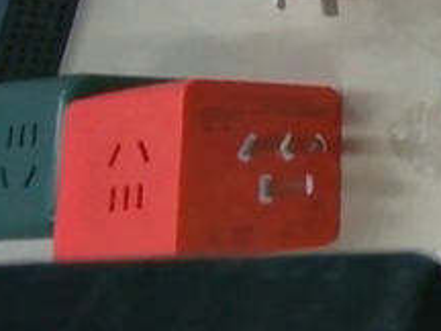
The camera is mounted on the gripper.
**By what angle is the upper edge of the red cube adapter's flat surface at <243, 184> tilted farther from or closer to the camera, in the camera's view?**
1 deg farther from the camera.

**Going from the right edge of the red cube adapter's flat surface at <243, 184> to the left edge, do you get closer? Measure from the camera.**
Yes.

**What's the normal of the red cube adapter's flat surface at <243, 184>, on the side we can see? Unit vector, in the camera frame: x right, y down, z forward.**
x=0.58, y=-0.03, z=-0.81

